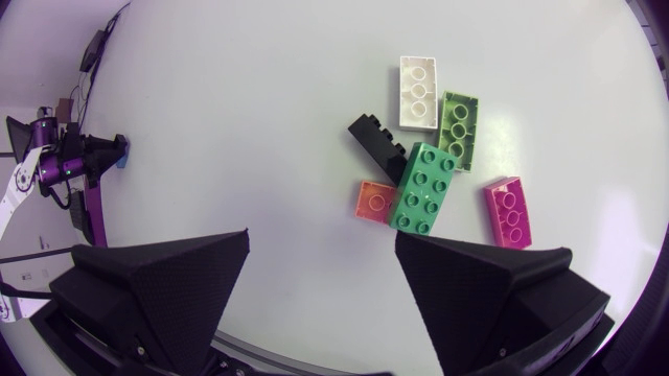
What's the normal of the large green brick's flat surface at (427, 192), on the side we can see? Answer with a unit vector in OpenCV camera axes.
x=-0.07, y=0.17, z=-0.98
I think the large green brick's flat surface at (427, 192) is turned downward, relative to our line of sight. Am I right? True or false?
true
